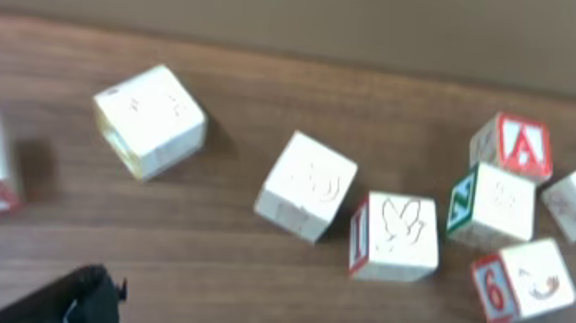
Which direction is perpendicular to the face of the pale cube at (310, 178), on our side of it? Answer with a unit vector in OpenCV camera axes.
x=0.18, y=-0.35, z=-0.92
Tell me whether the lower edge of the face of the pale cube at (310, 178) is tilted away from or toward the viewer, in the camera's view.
Toward the viewer.
